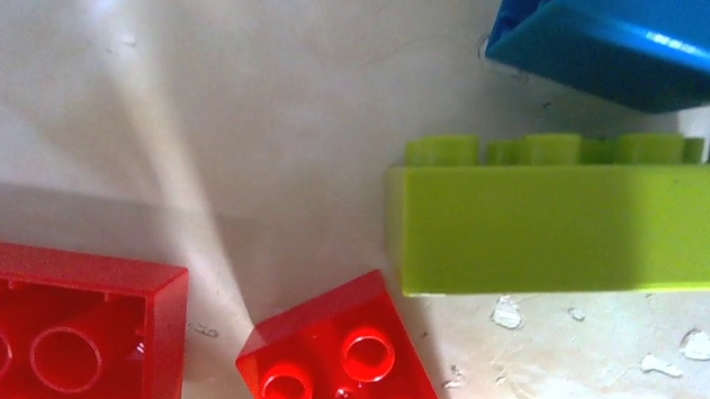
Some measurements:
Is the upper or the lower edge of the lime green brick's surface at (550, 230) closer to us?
upper
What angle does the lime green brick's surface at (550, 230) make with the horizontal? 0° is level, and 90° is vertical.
2°
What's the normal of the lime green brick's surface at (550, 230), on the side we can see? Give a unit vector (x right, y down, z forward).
(0.05, 0.08, -1.00)
